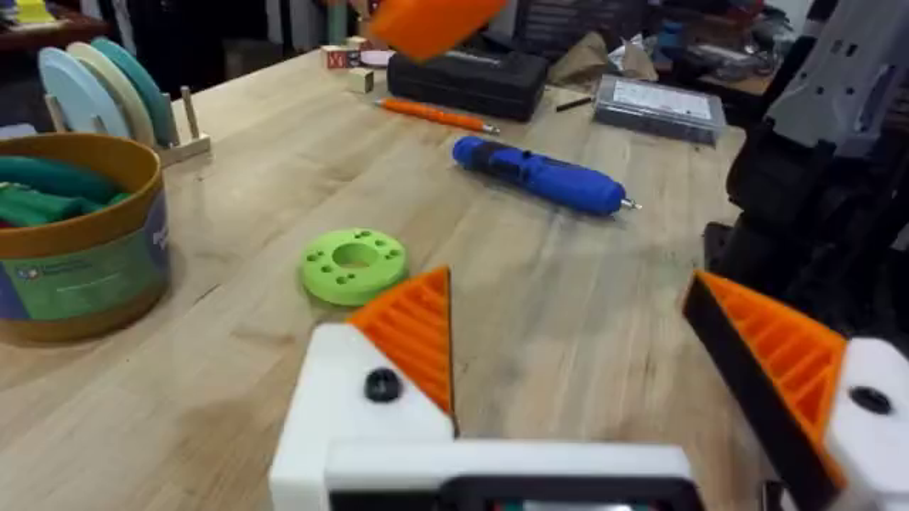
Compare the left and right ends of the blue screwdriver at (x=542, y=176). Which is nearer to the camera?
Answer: right
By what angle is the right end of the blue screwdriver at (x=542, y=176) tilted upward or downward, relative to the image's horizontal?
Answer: 20° down
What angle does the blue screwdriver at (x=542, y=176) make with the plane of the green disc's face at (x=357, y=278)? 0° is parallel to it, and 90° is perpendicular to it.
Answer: 1°
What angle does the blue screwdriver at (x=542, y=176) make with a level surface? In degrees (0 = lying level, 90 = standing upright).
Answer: 1°
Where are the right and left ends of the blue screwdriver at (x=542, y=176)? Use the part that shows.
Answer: (x=633, y=209) and (x=454, y=144)
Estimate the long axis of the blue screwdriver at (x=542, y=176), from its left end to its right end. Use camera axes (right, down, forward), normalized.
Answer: [0.82, 0.39, -0.42]
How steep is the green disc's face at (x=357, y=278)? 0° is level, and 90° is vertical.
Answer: 1°
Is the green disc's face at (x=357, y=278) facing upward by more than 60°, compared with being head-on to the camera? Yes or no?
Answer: no
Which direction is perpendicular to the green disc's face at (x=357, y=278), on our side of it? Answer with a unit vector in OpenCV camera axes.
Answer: [0.10, -0.81, -0.58]
